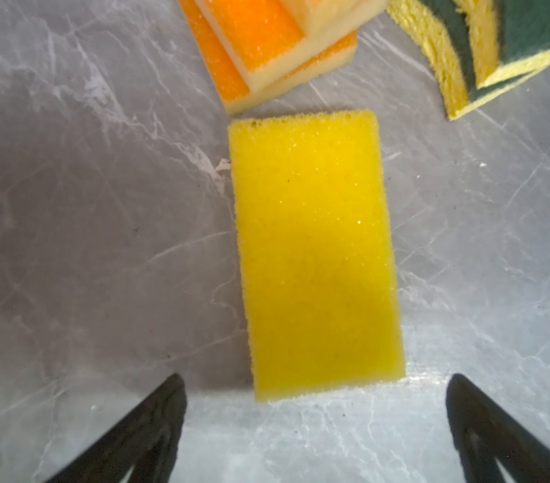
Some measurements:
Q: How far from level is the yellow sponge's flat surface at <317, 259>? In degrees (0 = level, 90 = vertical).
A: 2°
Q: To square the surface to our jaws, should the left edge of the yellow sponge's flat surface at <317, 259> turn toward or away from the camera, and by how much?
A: Turn it 4° away from the camera
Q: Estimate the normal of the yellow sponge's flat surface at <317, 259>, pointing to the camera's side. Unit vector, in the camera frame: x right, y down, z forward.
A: [-0.07, -0.02, -1.00]
